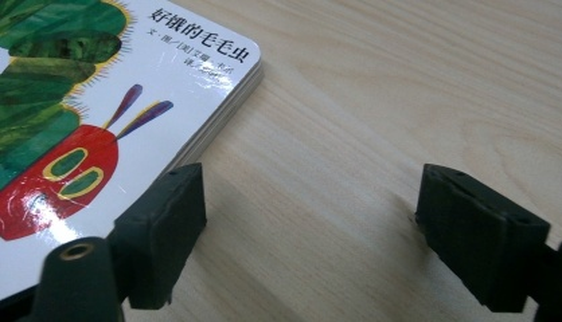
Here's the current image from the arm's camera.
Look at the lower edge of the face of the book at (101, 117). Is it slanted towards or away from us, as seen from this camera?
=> towards us
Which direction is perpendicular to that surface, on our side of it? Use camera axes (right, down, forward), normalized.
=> [0.02, -0.42, -0.91]
